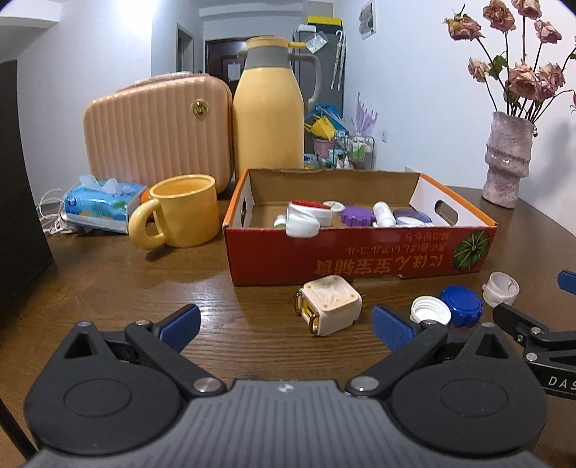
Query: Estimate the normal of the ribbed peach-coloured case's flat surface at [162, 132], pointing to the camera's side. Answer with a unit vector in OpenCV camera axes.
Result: [0.11, 0.46, -0.88]
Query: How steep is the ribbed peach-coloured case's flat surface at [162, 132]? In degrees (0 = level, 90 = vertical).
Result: 90 degrees
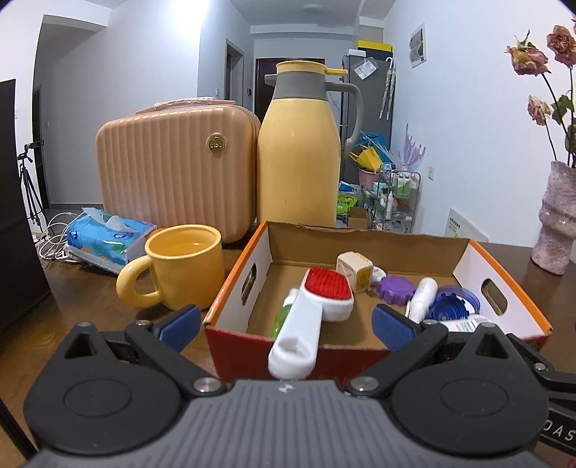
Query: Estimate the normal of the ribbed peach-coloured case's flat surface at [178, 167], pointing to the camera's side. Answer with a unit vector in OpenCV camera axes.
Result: [-0.06, 0.39, -0.92]
